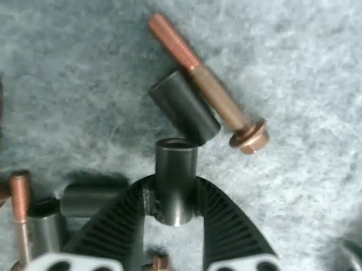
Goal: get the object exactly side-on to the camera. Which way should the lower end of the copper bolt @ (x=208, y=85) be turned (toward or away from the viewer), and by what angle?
Turn it toward the viewer by 8°
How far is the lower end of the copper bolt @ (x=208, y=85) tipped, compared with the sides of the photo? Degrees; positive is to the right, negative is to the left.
38
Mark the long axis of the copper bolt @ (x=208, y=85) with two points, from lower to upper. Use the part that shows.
(x=260, y=149) and (x=153, y=15)
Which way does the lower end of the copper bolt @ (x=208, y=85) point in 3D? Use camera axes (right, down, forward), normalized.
x=0.64, y=0.74, z=0.20
